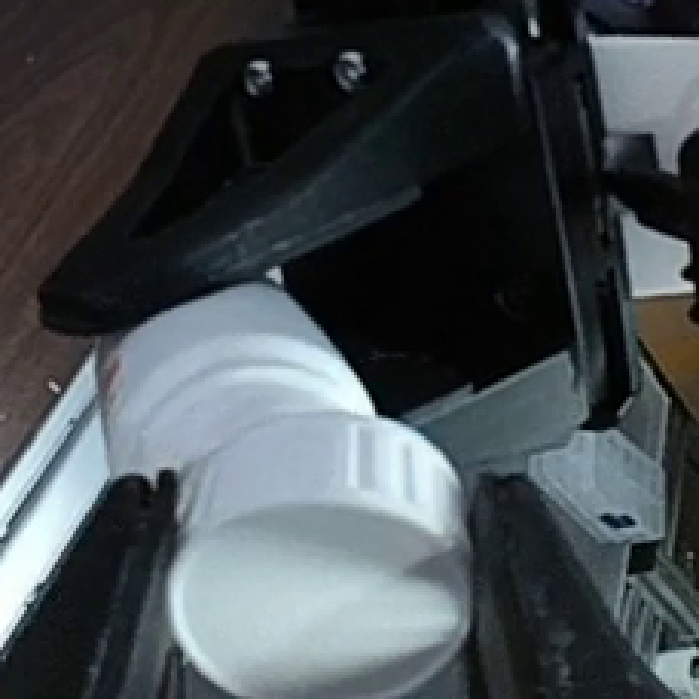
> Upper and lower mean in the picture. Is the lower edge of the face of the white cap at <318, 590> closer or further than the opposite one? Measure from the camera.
further
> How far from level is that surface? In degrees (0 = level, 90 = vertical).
62 degrees
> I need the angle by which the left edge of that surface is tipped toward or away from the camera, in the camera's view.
2 degrees away
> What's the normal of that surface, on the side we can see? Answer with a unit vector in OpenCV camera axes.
(0.00, 0.41, -0.91)
